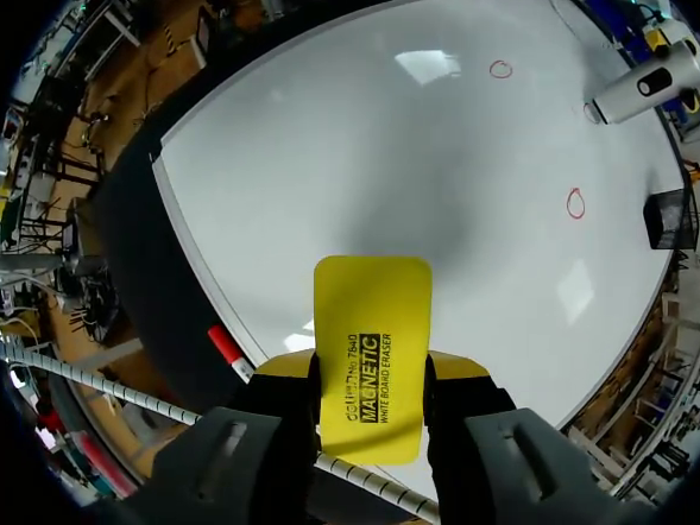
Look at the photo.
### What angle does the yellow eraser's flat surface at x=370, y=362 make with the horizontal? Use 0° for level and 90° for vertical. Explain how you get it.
Normal (right, down, forward): [-0.09, -0.05, -0.99]
Up: [-0.06, 0.05, -1.00]
Result: 6°.

